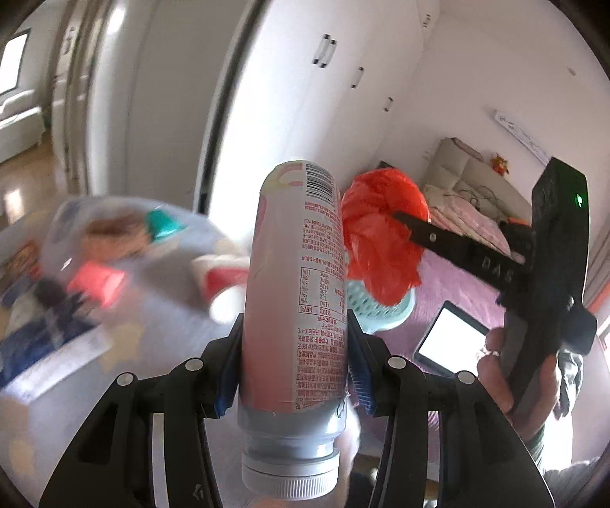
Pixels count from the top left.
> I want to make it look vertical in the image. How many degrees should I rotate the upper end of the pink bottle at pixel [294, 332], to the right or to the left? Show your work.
Ends: upper [295, 160]; lower [294, 500]
Result: 0 degrees.
